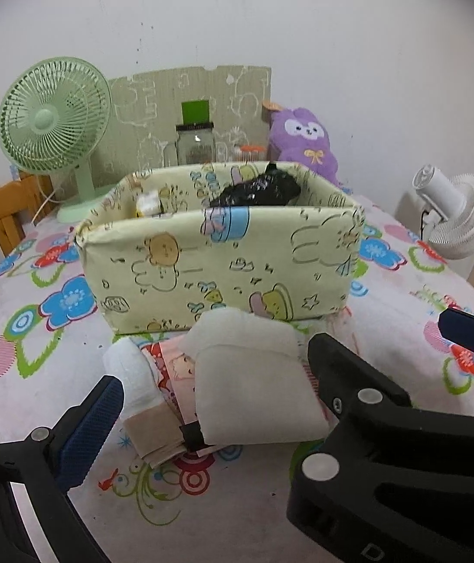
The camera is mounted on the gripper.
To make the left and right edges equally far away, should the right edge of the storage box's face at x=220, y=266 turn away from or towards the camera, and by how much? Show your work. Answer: Normal (right, down, forward): (0.12, 0.60, -0.79)
Result: turn it towards the camera by 5°
